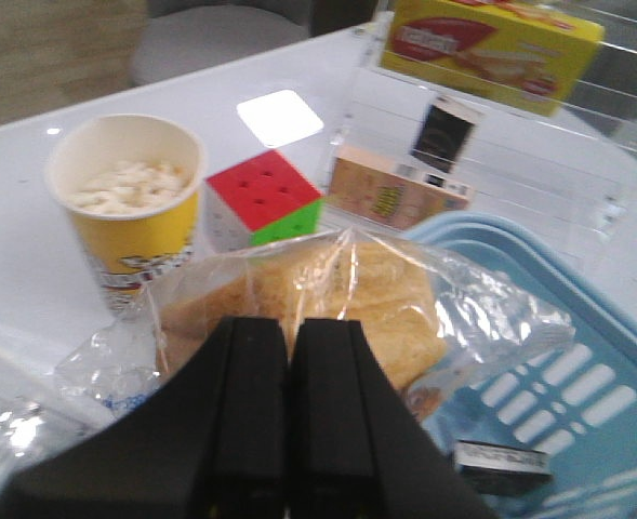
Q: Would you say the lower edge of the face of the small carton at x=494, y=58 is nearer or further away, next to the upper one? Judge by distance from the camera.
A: further away
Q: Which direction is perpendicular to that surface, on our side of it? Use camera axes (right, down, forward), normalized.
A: [-0.34, 0.73, -0.60]
